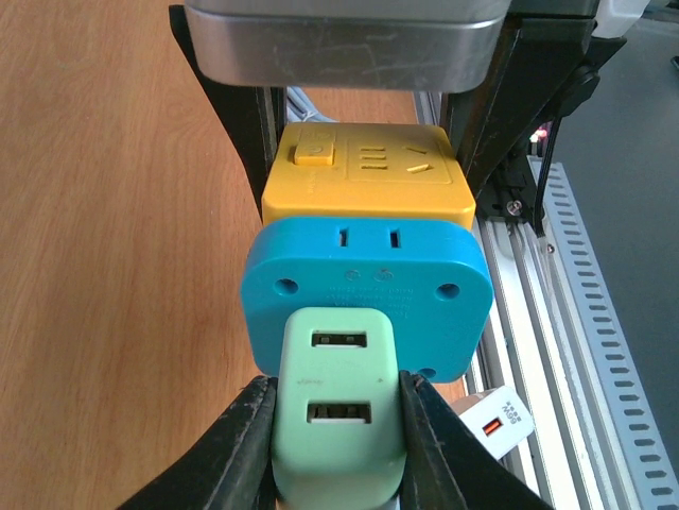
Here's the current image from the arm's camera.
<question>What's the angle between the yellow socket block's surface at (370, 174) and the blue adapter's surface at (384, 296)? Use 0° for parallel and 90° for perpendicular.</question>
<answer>83 deg.</answer>
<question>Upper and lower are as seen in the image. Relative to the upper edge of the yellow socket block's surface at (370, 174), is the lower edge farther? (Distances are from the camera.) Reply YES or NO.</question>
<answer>NO</answer>
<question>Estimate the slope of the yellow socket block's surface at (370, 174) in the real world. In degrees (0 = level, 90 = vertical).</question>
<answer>23 deg.</answer>
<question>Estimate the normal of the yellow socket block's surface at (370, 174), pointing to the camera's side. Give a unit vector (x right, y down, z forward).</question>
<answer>[0.03, -0.72, -0.69]</answer>
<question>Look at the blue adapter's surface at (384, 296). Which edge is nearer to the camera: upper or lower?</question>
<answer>Upper.</answer>
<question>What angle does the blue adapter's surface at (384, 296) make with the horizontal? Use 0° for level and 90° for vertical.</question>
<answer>64 deg.</answer>
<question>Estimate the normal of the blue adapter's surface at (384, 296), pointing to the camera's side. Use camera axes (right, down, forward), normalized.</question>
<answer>[-0.03, 0.60, -0.80]</answer>
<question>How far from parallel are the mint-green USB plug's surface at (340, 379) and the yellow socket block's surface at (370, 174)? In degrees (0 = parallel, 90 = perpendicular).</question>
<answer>2 deg.</answer>
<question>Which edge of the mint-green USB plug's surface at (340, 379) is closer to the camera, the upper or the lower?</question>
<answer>Lower.</answer>
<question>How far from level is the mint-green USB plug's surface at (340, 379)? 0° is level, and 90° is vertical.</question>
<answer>24 deg.</answer>
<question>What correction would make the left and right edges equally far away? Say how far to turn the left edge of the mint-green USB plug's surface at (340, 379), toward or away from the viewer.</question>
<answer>Turn it 2 deg away from the viewer.</answer>
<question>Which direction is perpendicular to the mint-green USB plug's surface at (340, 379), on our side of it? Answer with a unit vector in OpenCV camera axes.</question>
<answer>[0.03, -0.74, -0.67]</answer>
